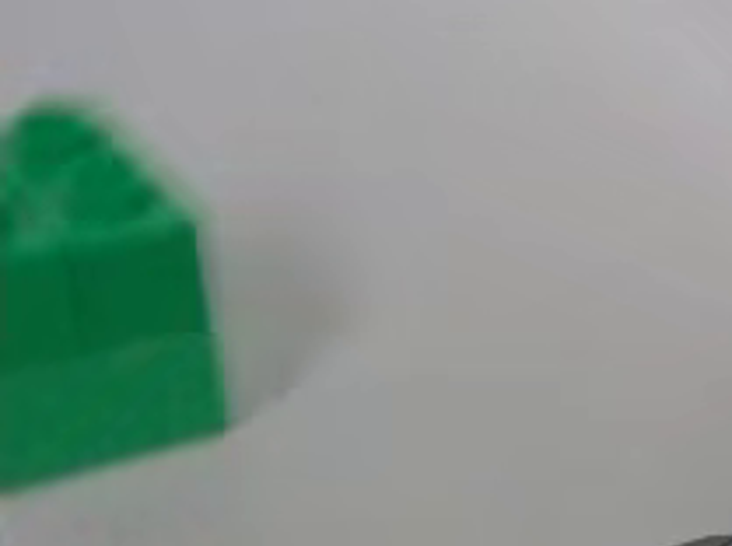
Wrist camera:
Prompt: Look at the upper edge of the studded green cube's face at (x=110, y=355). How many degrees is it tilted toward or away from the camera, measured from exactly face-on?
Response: 32 degrees toward the camera

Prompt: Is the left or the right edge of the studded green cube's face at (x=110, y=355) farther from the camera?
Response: the right edge

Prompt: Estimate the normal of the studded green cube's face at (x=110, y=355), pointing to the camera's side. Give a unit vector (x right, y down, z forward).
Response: (0.36, 0.47, -0.80)

